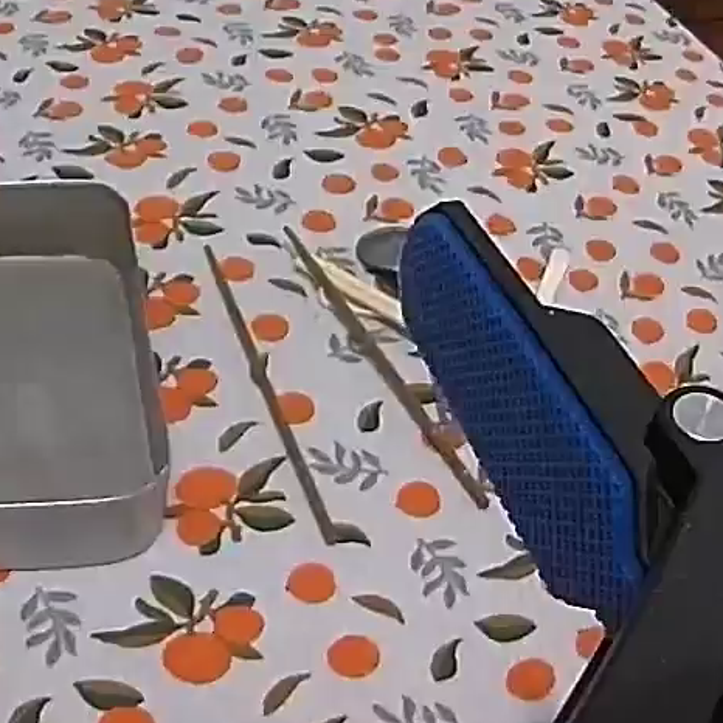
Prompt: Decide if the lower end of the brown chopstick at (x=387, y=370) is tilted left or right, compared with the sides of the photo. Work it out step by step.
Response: Ends: lower (x=487, y=507); upper (x=285, y=233)
Result: right

